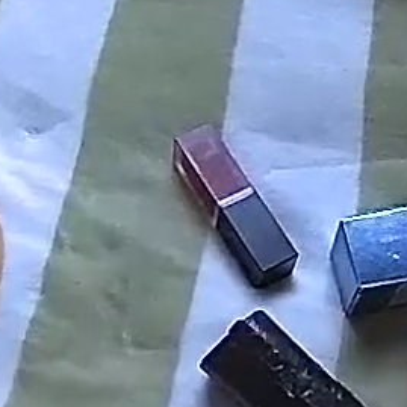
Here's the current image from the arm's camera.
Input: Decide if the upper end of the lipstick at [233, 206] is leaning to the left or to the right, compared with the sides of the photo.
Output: Left
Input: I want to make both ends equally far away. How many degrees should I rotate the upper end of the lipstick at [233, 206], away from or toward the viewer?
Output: Turn it toward the viewer by 23°
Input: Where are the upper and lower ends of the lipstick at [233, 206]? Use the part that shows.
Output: [184, 131] and [282, 280]
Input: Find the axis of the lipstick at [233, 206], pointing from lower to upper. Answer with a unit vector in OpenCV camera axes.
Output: x=-0.49, y=-0.77, z=0.40
